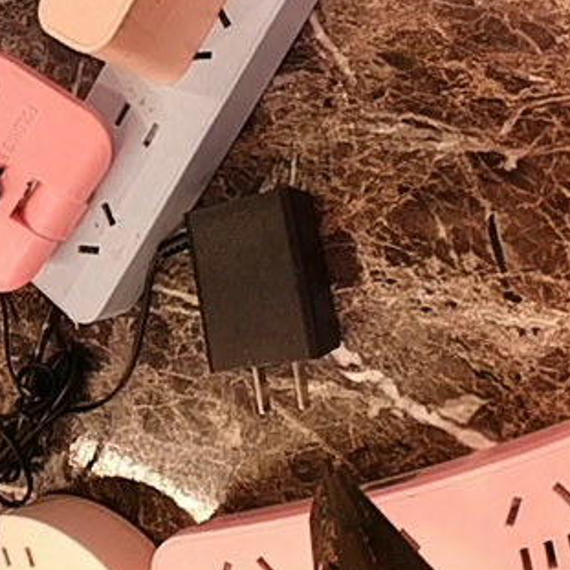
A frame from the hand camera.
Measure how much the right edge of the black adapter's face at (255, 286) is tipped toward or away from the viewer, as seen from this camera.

Toward by 20 degrees.

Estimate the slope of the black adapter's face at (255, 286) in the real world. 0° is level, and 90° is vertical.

2 degrees.

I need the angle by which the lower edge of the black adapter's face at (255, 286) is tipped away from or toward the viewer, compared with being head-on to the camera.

Away by 5 degrees.

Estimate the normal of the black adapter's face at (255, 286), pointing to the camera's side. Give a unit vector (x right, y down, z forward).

x=-0.30, y=0.08, z=-0.95

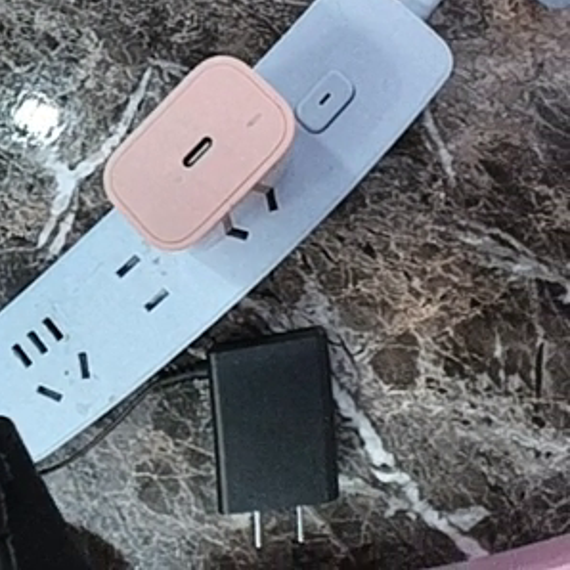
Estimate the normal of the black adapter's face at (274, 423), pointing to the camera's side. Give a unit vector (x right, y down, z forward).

x=0.04, y=0.07, z=-1.00

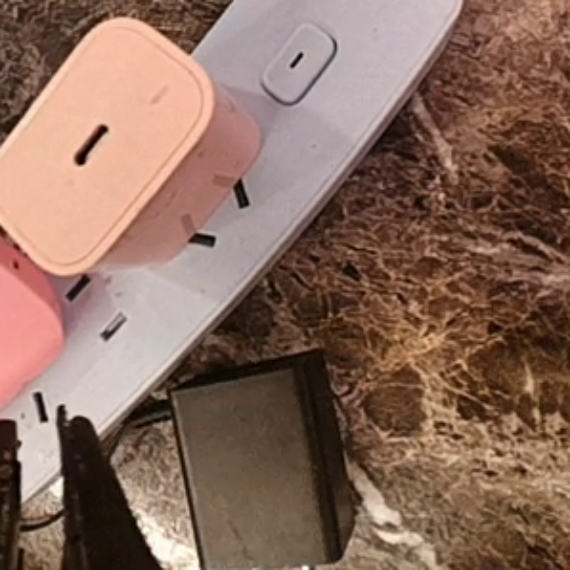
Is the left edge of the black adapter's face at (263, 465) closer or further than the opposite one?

Further.

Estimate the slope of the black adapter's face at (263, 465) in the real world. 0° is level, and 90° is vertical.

0 degrees.

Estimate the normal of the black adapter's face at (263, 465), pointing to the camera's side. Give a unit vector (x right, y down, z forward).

x=-0.21, y=0.06, z=-0.98

